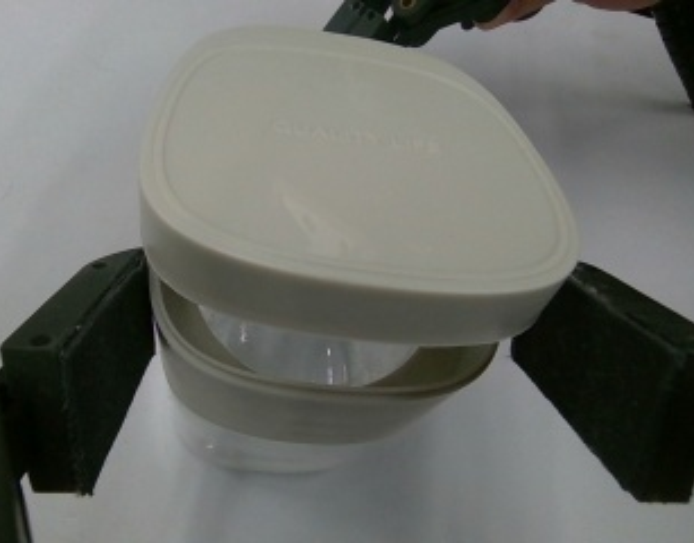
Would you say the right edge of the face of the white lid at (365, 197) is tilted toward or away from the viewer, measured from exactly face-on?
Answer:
Away.
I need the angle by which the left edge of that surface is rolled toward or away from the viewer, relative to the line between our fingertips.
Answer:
Toward by 9°.
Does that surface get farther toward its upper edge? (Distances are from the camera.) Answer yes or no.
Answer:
Yes.
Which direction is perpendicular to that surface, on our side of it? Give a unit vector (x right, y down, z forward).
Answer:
[0.25, -0.57, -0.78]
